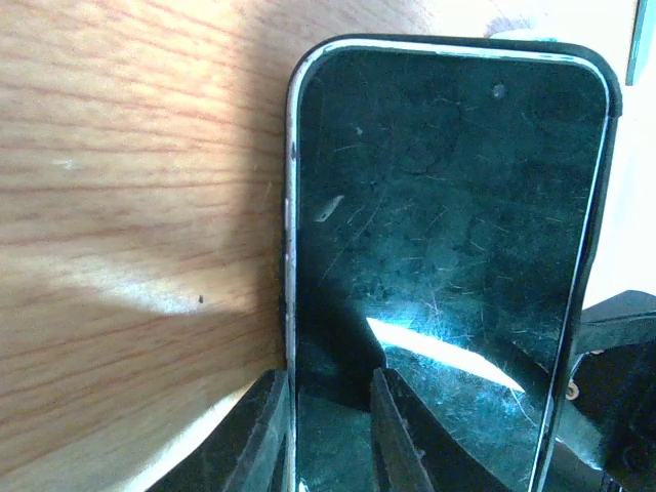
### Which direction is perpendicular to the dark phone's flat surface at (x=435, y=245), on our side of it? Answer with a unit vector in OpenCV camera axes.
[0.03, 0.24, -0.97]

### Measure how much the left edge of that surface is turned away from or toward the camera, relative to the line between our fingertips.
2 degrees toward the camera

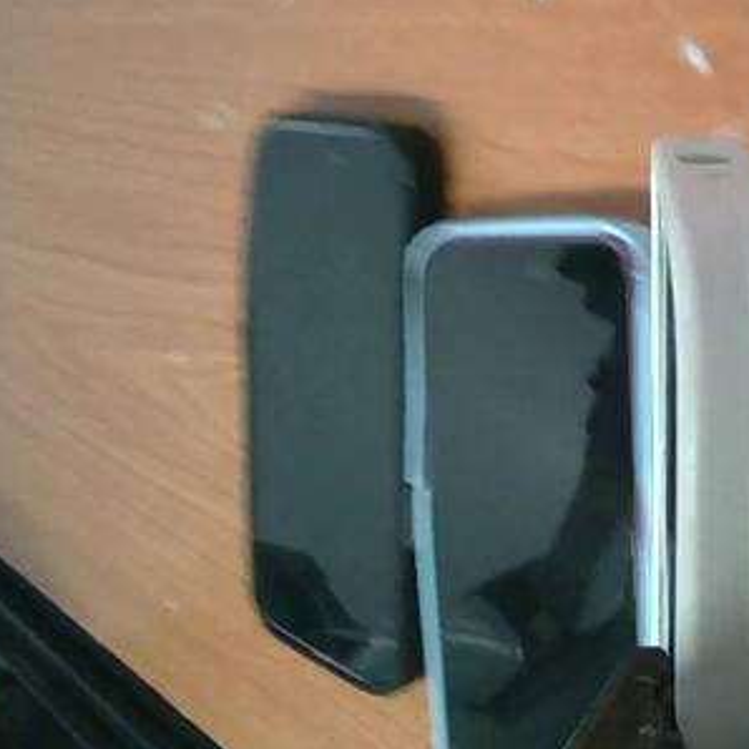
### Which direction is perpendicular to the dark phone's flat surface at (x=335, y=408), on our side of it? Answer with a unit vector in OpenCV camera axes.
[-0.82, 0.12, -0.56]

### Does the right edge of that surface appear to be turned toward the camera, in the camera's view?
yep

